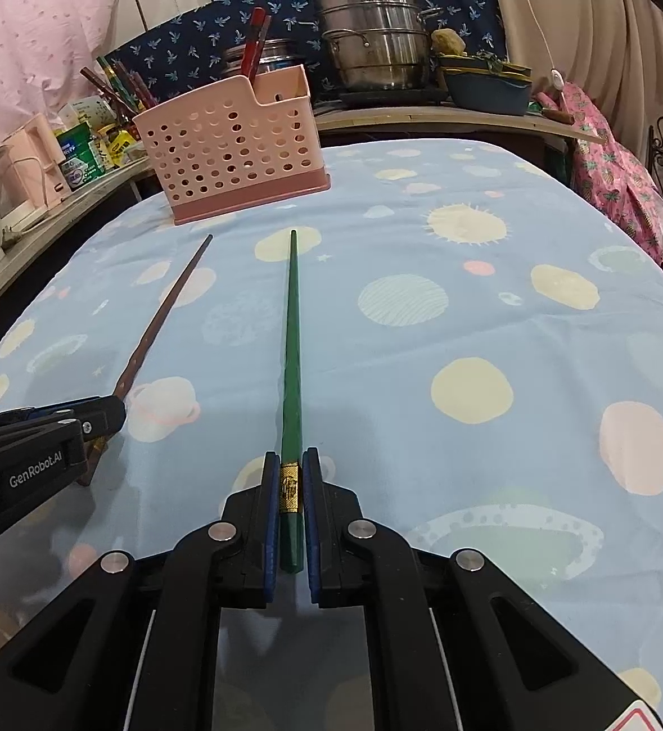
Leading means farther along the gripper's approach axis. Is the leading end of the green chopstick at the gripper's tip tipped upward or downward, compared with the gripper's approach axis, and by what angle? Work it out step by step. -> Ends: upper (293,230); lower (291,573)
Axis, lower to upper (right, down, forward): [-0.07, -0.70, 0.71]
Fingers: [-0.11, -0.22, 0.97]
Result: 31° upward.
